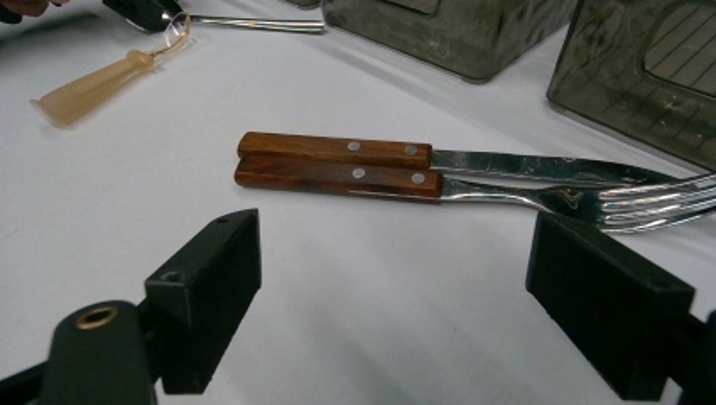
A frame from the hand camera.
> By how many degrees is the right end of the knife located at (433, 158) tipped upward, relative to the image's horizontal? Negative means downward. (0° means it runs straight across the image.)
-5
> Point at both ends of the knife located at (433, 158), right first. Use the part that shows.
(672, 179) and (239, 142)
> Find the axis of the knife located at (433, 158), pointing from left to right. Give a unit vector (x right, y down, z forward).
x=0.98, y=0.11, z=-0.16
